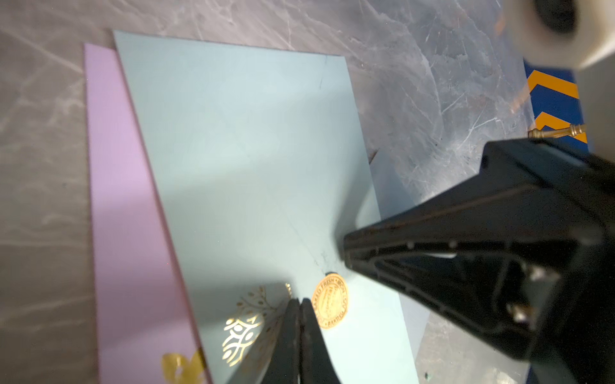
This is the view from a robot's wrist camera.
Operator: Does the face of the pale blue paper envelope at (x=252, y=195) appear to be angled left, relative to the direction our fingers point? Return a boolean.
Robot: False
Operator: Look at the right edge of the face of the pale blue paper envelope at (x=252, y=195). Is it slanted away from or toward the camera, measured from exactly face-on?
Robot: Away from the camera
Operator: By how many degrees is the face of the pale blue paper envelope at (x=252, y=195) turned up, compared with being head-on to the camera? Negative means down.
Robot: 3
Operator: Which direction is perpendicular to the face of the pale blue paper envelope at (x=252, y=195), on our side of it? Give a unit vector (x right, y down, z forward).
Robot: [0.58, -0.07, -0.81]
